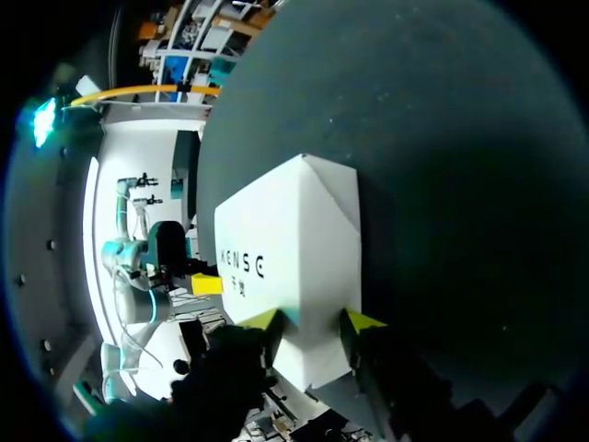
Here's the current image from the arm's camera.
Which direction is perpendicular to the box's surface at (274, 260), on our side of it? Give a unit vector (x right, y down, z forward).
[-0.82, -0.02, -0.58]
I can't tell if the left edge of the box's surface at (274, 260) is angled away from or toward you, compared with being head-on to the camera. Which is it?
Away.
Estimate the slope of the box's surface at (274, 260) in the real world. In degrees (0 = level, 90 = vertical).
2 degrees.
